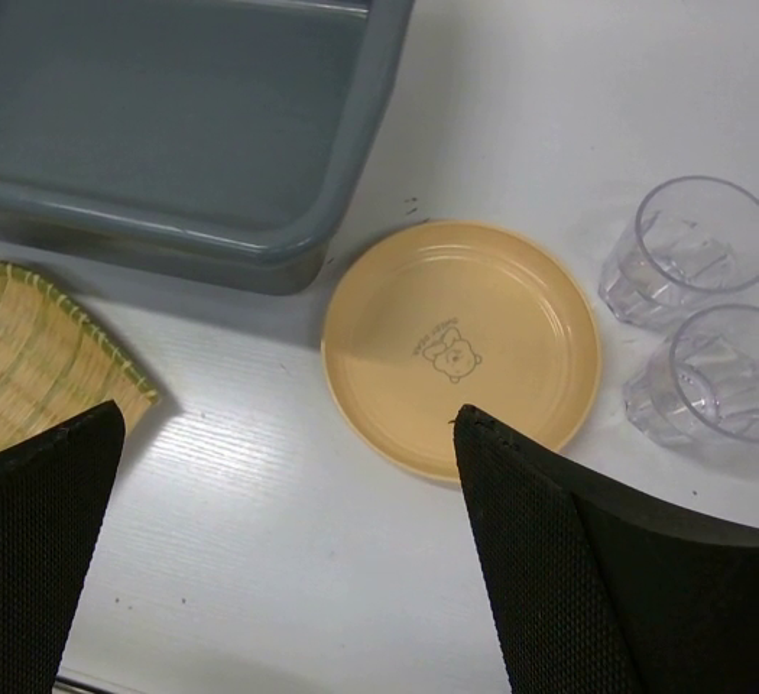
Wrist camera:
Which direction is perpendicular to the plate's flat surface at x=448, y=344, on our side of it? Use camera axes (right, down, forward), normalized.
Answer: (0.03, -0.27, -0.96)
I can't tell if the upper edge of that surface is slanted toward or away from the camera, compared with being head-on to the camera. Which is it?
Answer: away
